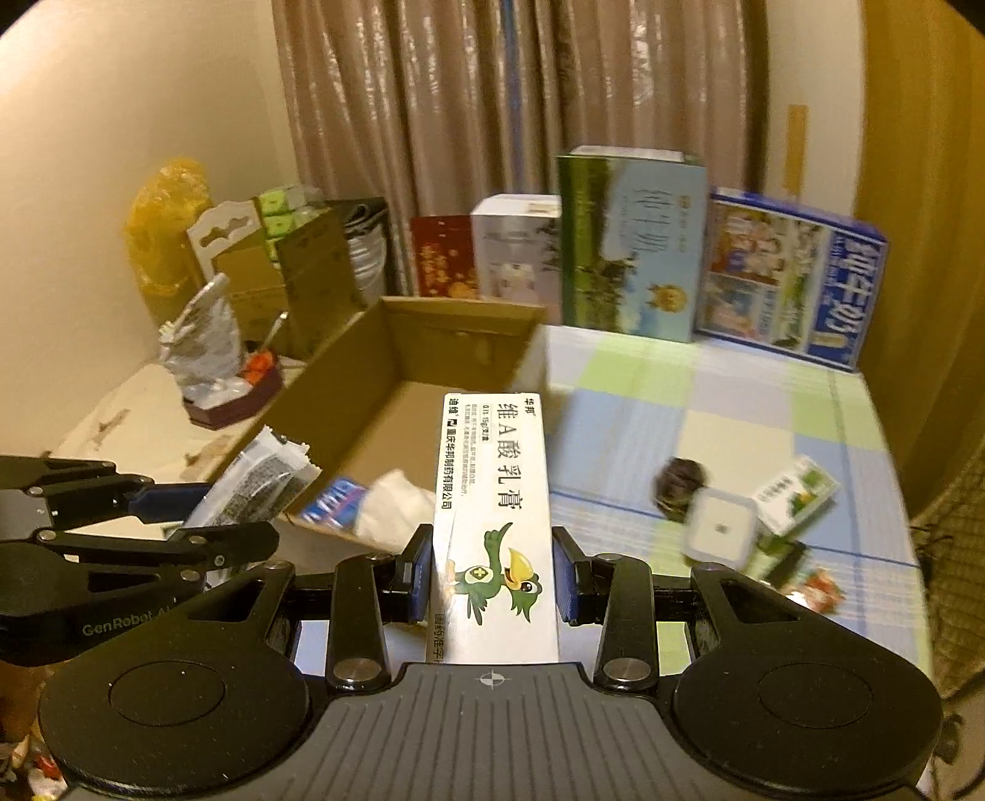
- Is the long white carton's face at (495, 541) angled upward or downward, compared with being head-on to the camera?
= Up
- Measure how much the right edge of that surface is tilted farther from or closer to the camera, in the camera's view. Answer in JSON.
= {"direction": "closer", "degrees": 3}
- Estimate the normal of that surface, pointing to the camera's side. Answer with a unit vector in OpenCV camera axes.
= x=-0.06, y=-0.69, z=-0.72
